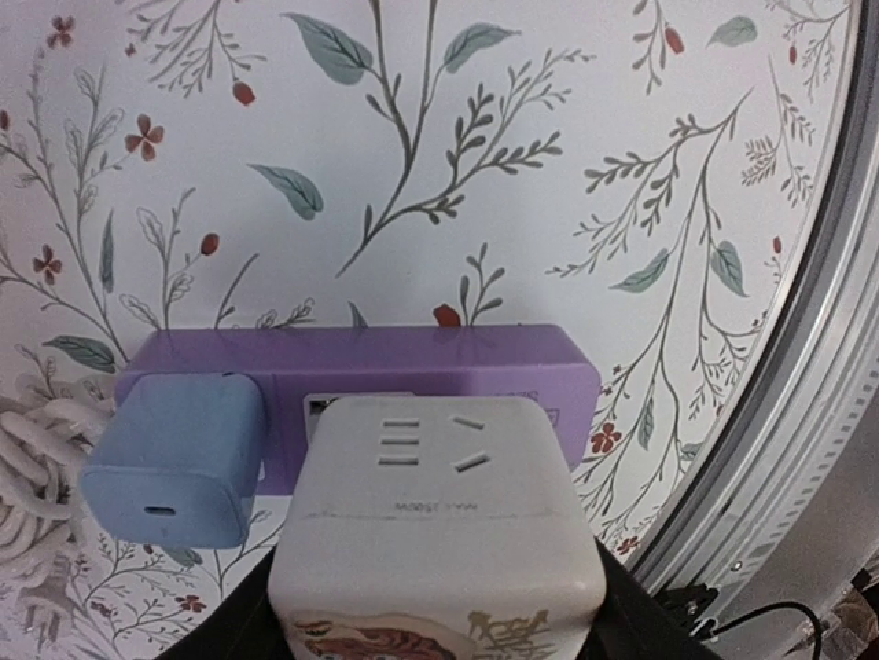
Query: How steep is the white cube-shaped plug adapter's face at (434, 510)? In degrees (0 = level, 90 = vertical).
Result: 90°
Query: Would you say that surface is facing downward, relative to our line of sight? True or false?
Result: false
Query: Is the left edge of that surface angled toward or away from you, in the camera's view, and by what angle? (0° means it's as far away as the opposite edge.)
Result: toward by 1°
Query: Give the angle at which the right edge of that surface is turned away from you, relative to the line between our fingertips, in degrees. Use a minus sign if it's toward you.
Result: 1
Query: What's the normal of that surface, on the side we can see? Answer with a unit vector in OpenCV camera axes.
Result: x=0.02, y=-0.91, z=-0.40
